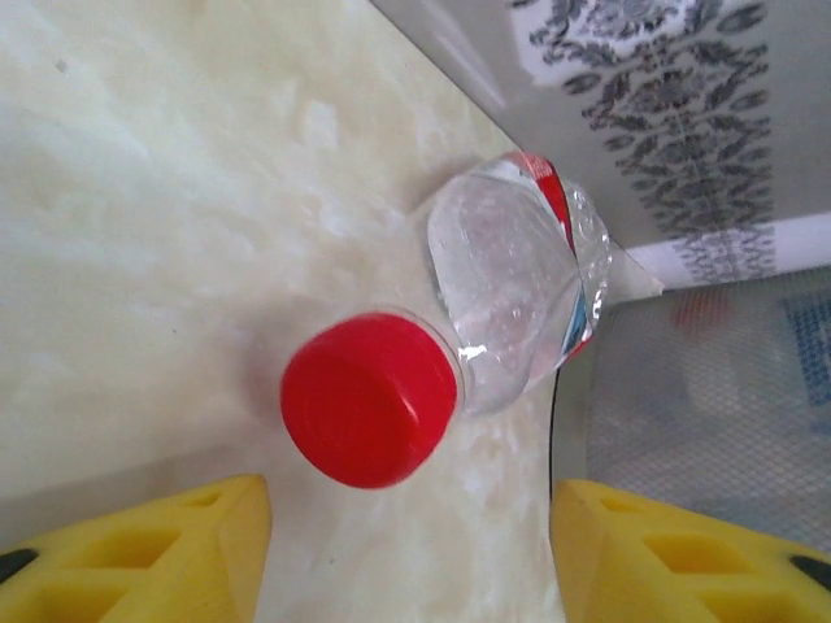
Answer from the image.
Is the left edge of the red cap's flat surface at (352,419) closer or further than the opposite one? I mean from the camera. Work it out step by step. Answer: Normal (right, down, forward): (-0.34, 0.29, -0.89)
Result: Further.
